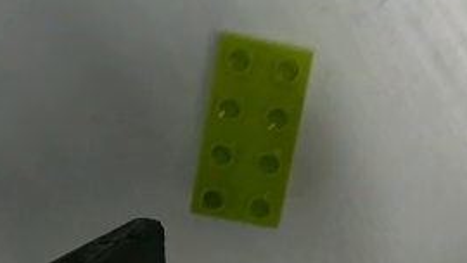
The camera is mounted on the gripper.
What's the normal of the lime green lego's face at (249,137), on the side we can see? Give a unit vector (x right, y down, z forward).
[-0.04, 0.18, -0.98]
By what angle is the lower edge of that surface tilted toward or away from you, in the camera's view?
11 degrees away
